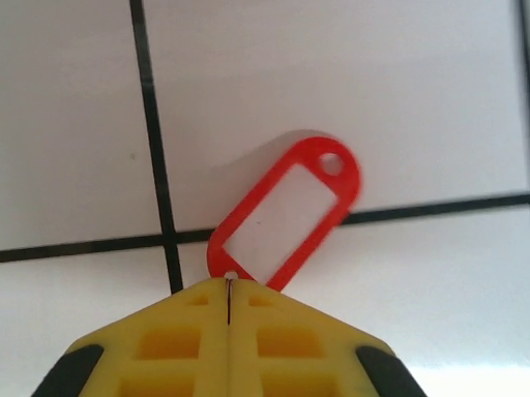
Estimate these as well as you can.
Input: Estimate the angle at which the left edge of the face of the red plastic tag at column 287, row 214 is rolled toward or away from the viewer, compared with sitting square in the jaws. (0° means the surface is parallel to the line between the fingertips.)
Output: Away from the viewer by 6°
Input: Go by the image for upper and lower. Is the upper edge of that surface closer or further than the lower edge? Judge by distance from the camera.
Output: Closer
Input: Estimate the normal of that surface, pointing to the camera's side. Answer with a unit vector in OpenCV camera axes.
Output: [-0.01, 0.17, -0.99]
